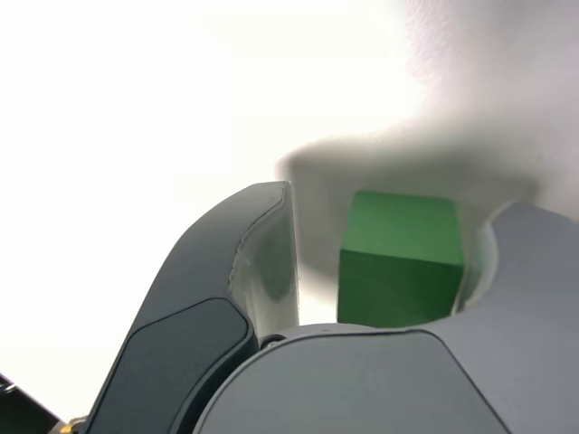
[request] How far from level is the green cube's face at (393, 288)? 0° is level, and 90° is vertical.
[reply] 8 degrees.
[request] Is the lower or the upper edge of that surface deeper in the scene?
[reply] The lower edge.
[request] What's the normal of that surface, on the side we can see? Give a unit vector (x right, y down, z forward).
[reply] x=-0.28, y=0.45, z=-0.85
